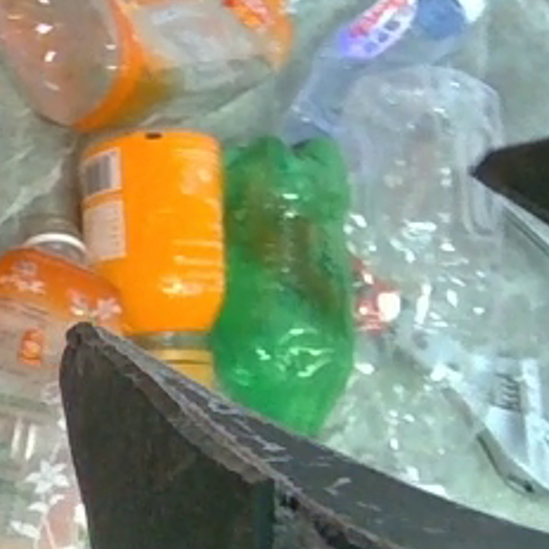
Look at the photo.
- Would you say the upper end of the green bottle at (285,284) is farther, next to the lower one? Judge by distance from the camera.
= yep
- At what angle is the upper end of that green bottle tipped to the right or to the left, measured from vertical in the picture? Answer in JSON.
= {"direction": "right", "degrees": 2}
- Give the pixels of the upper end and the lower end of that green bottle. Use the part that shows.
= (290,138) and (278,431)
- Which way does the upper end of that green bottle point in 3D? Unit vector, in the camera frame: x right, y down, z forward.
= [0.05, -0.98, 0.19]
